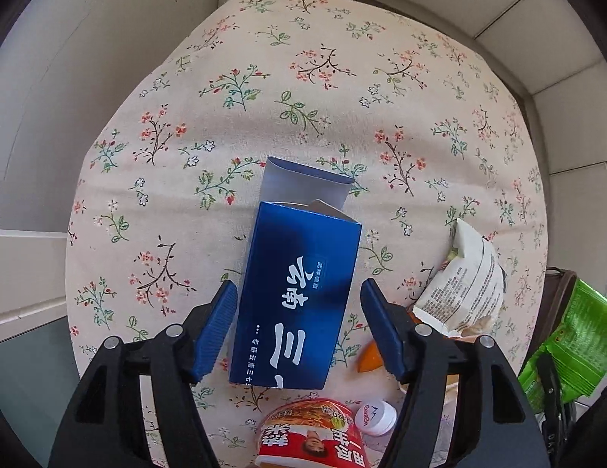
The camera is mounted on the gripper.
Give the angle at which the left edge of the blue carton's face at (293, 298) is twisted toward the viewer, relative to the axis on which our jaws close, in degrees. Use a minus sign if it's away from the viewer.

9

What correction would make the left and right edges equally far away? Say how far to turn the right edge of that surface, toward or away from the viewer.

turn it toward the viewer by 9°

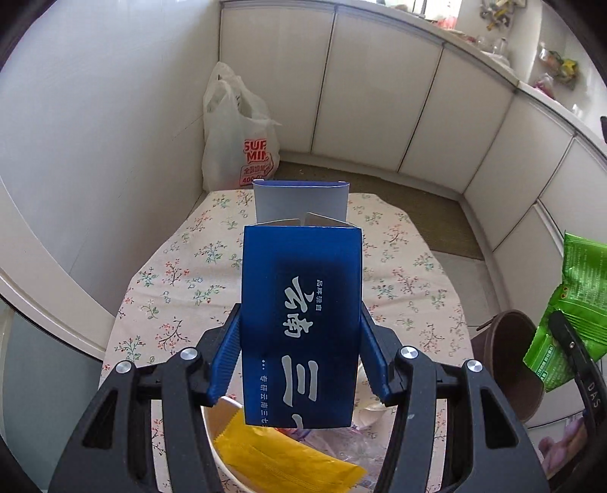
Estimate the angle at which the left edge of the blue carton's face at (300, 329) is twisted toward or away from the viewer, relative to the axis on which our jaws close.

away from the viewer by 3°

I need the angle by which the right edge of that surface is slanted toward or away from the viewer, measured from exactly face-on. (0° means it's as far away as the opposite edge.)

toward the viewer by 1°

